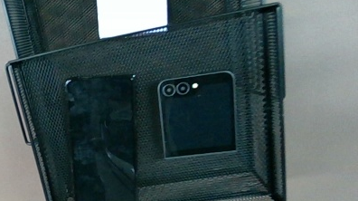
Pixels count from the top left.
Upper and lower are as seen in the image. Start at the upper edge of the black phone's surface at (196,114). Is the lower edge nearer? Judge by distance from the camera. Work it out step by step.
Normal (right, down, forward): x=0.11, y=0.15, z=-0.98
Result: No.
